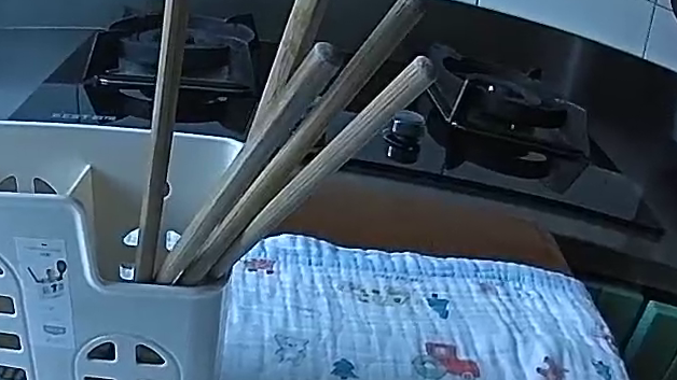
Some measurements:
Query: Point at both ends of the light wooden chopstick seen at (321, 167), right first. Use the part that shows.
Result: (433, 62) and (208, 274)
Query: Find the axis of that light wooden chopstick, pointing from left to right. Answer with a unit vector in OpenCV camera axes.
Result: (0.59, -0.51, -0.63)
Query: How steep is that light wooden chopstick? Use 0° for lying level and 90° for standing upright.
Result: 55°
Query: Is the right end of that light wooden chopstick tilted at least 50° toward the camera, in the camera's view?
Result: nope
